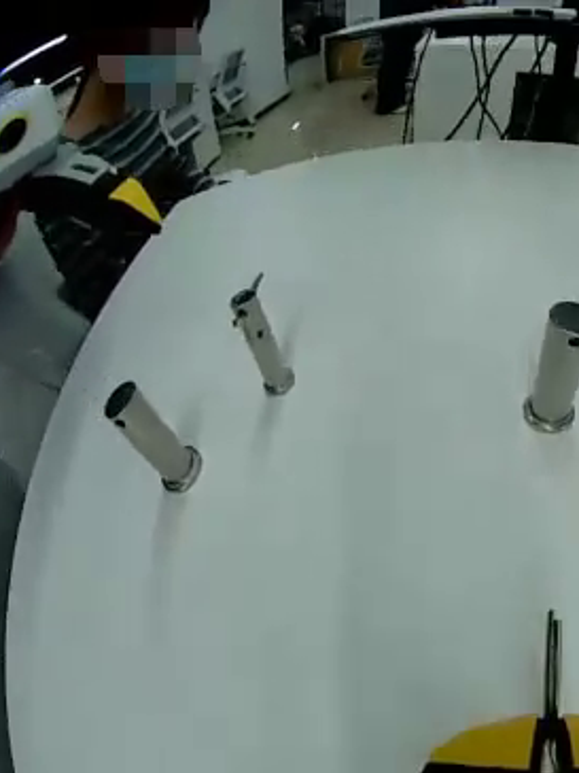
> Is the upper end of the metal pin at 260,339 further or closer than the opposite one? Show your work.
Ends: upper 237,287; lower 285,392
Axis, lower to upper (right, down, forward): [-0.34, -0.64, -0.69]
Result: closer
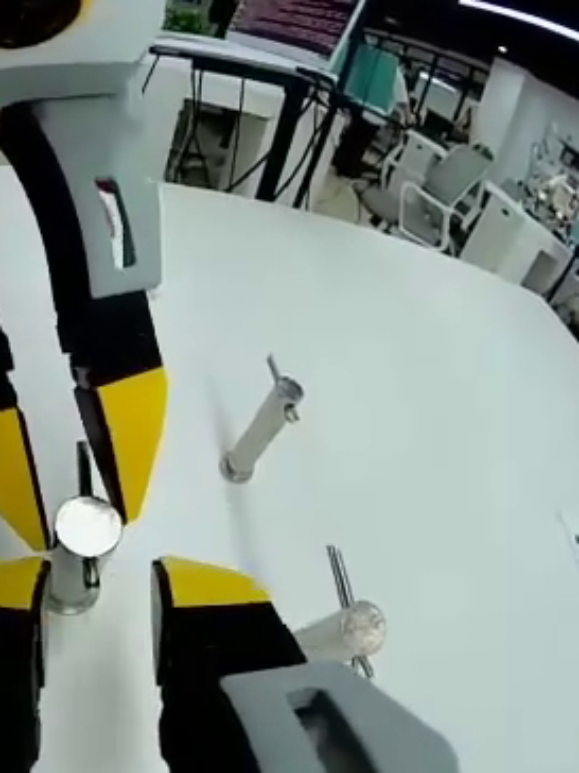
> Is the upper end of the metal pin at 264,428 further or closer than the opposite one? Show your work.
Ends: upper 299,376; lower 227,478
Axis, lower to upper (right, down, forward): [0.45, -0.66, -0.60]
Result: closer
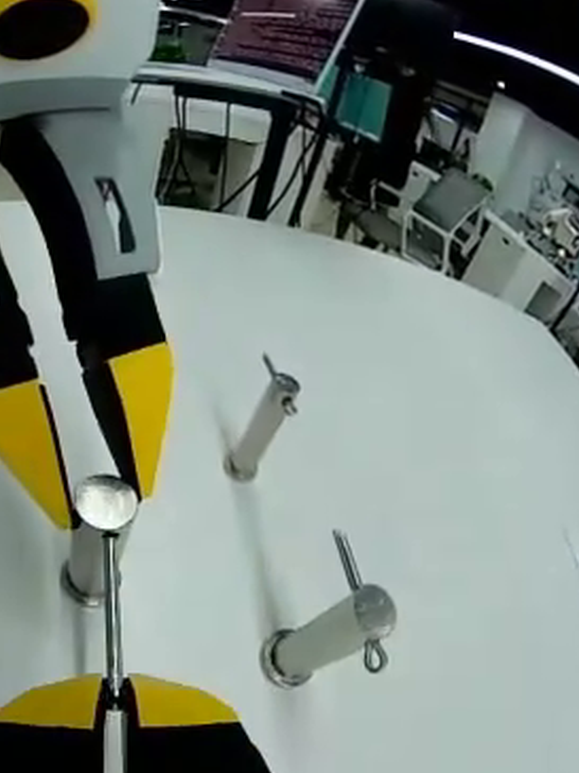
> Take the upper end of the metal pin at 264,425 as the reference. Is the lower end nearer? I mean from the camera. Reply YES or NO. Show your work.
Ends: lower 233,477; upper 294,371
Axis, upper to lower (right, down, forward): [-0.41, 0.71, 0.57]
Result: NO
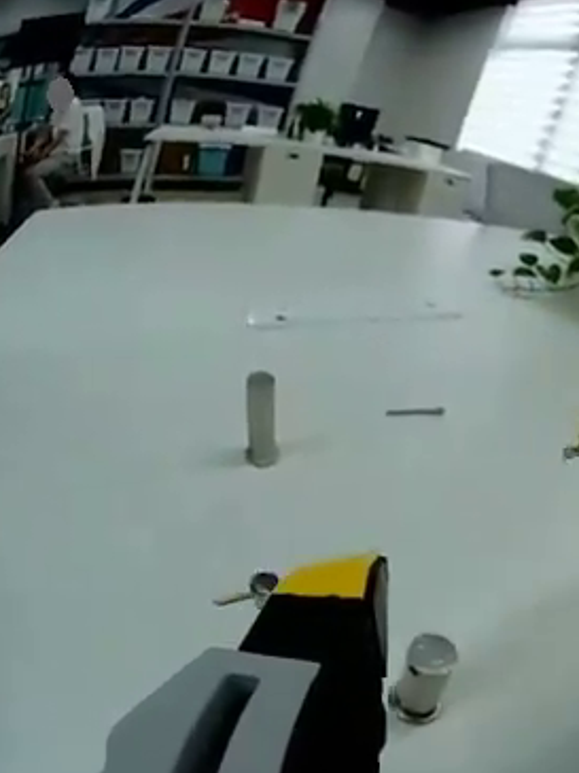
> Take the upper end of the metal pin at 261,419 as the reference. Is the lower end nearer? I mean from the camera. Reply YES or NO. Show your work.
Ends: lower 262,466; upper 261,372
Axis, upper to lower (right, down, forward): [-0.05, 0.85, 0.52]
Result: NO
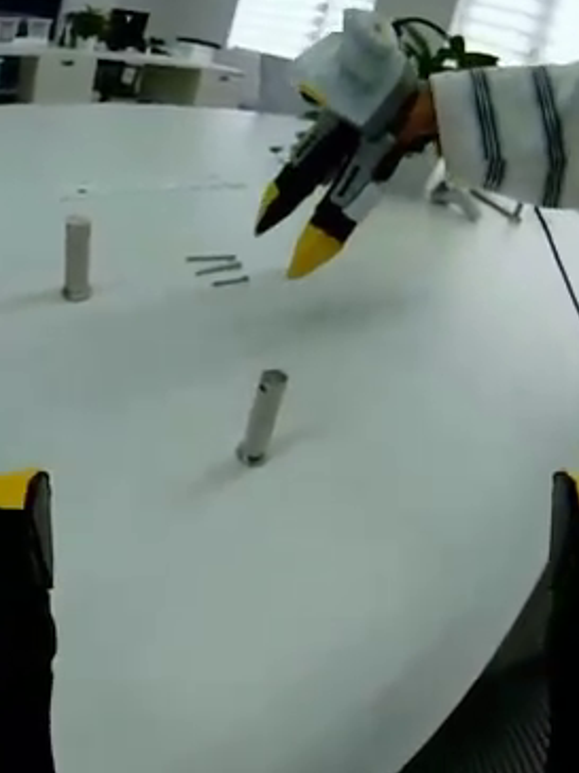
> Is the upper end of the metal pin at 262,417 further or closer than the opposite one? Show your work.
Ends: upper 276,369; lower 249,465
Axis, lower to upper (right, down, forward): [0.23, -0.73, -0.65]
Result: closer
